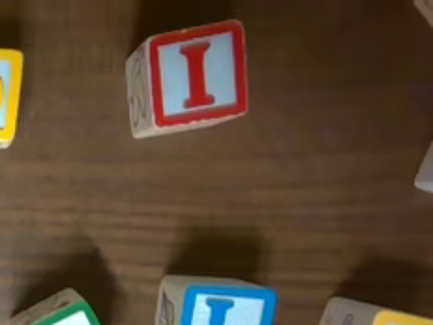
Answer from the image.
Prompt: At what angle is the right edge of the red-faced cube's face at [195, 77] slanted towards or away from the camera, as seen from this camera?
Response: Away by 18°

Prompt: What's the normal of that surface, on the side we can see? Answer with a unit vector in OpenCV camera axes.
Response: [0.34, -0.03, -0.94]

